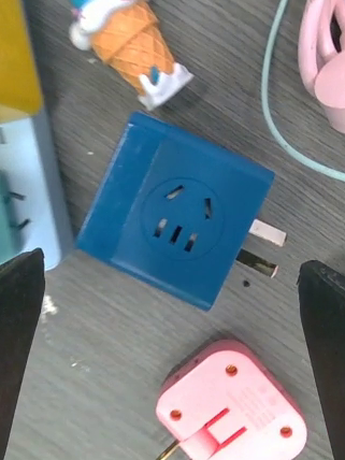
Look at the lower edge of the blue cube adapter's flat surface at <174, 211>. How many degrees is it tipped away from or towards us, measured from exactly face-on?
5° away.
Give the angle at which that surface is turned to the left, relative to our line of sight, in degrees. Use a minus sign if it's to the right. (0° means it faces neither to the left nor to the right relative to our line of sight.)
6
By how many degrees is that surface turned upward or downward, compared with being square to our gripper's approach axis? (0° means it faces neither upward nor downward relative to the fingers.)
45° up.
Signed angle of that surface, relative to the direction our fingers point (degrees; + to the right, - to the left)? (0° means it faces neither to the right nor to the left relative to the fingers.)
-8
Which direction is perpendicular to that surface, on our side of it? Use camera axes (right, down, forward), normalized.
[-0.11, 0.13, -0.99]
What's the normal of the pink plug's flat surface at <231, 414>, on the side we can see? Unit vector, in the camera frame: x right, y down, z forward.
[-0.11, 0.13, -0.99]
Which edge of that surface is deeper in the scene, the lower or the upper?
Lower.
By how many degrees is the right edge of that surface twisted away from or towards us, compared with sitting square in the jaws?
6° towards.
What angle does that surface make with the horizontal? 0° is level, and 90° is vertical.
0°.
